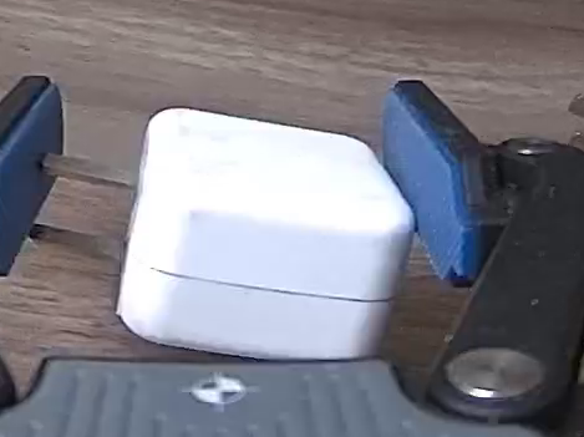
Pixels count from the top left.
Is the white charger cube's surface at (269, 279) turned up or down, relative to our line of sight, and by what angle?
28° down

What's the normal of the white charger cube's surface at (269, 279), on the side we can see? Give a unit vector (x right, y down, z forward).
(0.02, 0.41, -0.91)

